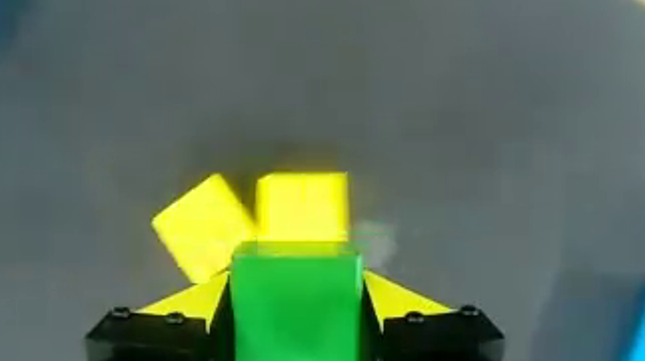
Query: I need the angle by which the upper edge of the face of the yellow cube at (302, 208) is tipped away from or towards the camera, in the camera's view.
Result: 2 degrees away from the camera
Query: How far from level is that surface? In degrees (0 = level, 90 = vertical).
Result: 1 degree
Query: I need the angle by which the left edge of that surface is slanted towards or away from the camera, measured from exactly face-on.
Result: 3 degrees towards the camera
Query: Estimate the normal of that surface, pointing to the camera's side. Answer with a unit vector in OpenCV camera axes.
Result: (0.10, -0.10, -0.99)
